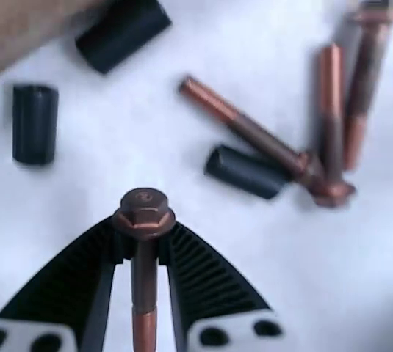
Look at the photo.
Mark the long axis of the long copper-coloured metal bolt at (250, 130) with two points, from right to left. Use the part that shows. (322, 183) and (183, 80)
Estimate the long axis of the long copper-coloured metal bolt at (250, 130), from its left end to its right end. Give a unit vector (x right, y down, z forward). (0.79, 0.54, 0.28)
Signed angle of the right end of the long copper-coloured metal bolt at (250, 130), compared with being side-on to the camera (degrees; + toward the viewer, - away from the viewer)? -20
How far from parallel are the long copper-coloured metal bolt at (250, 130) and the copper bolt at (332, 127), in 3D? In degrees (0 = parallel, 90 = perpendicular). 45 deg
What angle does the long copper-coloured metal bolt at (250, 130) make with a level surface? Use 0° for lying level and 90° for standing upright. 2 deg
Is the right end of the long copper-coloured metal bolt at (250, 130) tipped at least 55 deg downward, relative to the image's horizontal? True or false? False
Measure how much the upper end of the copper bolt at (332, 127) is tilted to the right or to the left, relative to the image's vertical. Left by 3 deg
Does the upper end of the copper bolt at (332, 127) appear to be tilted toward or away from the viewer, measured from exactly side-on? Toward
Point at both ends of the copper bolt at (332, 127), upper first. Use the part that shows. (328, 44) and (336, 207)
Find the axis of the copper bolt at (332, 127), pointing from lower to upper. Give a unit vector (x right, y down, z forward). (-0.15, -0.95, -0.28)
